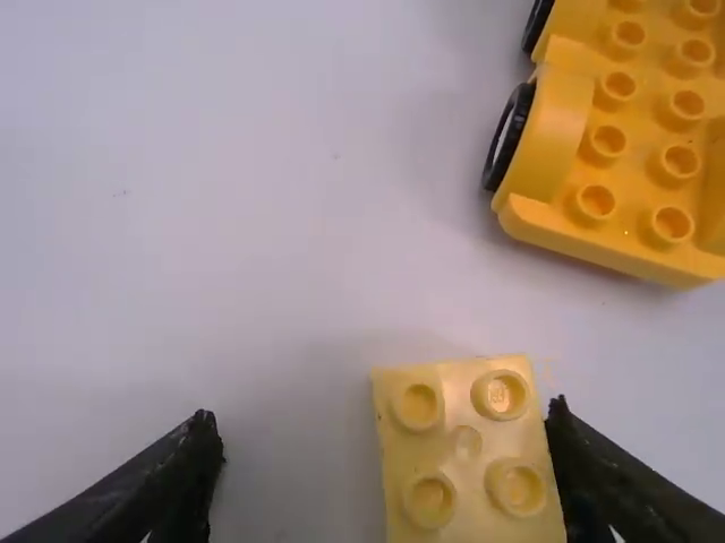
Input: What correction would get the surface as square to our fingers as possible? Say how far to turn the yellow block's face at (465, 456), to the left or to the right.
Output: Turn it 4° left.
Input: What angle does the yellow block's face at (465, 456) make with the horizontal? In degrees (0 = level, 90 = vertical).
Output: 2°.
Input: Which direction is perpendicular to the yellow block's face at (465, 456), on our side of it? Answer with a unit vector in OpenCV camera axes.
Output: (0.03, -0.28, -0.96)
